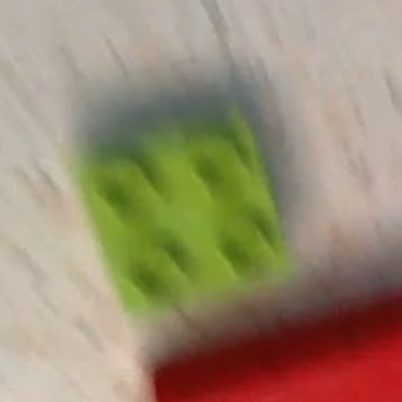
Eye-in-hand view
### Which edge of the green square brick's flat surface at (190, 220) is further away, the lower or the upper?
The lower edge.

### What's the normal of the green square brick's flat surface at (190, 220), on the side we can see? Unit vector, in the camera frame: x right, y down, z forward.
(0.05, 0.14, -0.99)

